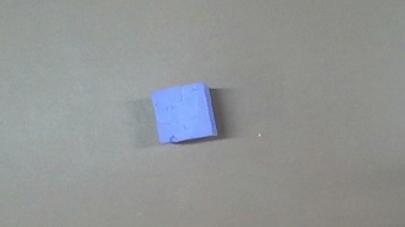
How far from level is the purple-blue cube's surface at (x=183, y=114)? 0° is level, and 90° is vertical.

4°

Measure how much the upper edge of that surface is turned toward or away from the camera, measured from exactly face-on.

6° away from the camera

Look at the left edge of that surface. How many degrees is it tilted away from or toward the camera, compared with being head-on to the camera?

7° away from the camera

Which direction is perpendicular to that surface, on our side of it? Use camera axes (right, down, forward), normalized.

(-0.08, -0.10, -0.99)

